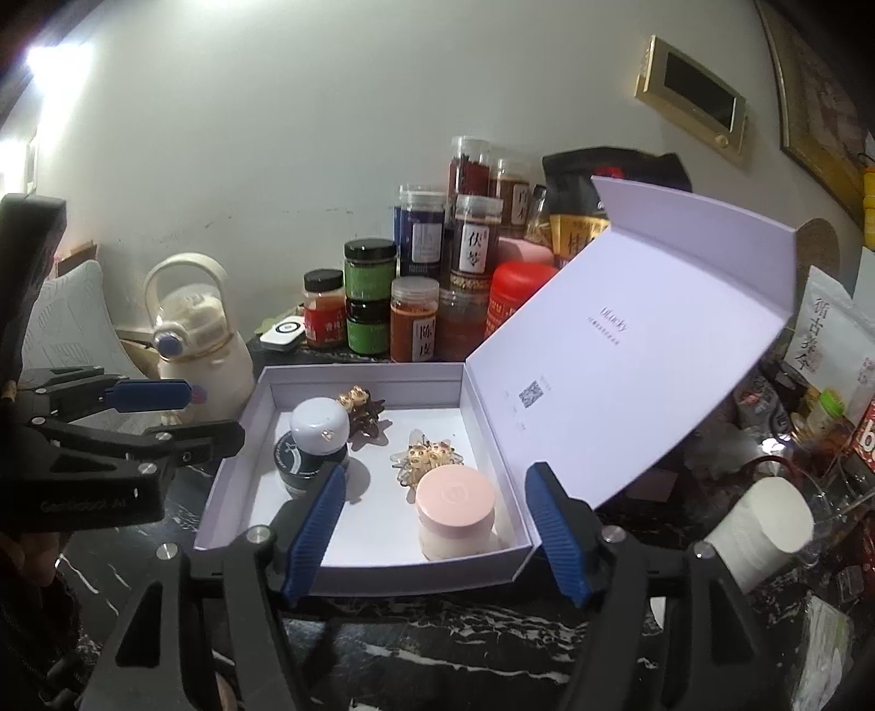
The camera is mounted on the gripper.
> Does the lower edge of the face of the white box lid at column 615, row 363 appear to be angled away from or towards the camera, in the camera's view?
Towards
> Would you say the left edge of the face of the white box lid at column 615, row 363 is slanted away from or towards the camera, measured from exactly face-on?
Away
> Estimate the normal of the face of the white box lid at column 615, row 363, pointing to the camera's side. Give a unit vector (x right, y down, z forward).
[-0.71, -0.55, -0.44]
